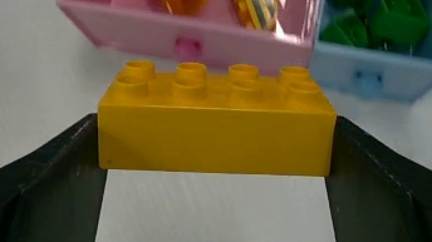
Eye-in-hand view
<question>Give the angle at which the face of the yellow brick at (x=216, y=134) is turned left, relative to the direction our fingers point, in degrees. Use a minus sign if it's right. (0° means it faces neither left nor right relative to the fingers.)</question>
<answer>-3</answer>
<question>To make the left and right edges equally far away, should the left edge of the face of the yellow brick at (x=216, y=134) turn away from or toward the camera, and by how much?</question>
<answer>turn it away from the camera by 2 degrees</answer>
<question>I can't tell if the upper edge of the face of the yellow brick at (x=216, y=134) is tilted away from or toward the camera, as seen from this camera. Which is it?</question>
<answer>toward</answer>
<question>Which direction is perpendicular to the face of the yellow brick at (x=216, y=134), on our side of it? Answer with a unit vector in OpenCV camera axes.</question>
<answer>x=0.03, y=0.38, z=-0.92</answer>
